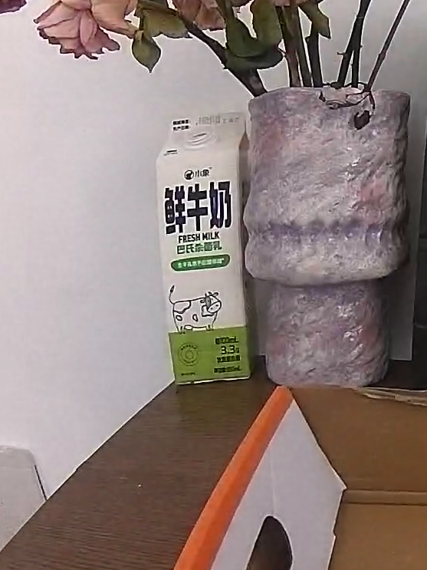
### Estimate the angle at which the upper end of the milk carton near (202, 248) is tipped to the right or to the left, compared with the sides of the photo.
Left by 3°.

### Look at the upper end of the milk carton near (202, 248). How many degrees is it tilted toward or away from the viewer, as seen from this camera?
Toward by 7°.

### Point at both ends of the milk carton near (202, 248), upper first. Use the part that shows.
(201, 115) and (213, 382)

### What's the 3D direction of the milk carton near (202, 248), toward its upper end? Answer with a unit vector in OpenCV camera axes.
x=-0.09, y=-0.98, z=-0.17

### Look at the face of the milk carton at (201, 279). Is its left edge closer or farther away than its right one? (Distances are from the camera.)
Farther away.

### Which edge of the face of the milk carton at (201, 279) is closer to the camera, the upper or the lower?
Upper.

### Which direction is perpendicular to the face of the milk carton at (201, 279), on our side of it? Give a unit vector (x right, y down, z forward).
x=-0.21, y=0.20, z=-0.96

